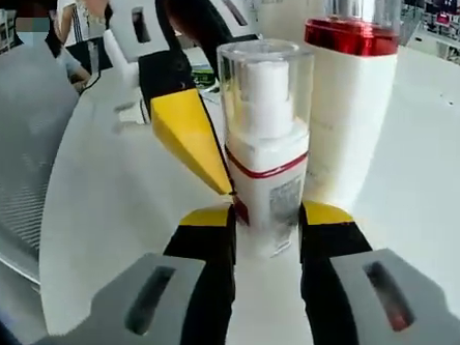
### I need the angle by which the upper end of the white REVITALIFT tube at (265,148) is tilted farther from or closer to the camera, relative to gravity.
Farther by 7 degrees

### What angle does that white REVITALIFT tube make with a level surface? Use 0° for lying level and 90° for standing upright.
82 degrees

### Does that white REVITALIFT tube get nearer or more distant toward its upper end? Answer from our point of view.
Nearer

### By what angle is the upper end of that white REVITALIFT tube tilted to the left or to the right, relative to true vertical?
Left by 3 degrees

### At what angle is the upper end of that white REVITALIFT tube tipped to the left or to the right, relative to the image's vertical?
Left by 4 degrees

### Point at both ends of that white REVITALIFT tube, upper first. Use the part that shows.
(258,40) and (273,255)

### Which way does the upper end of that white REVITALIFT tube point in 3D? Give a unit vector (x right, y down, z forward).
(-0.14, -0.80, -0.59)

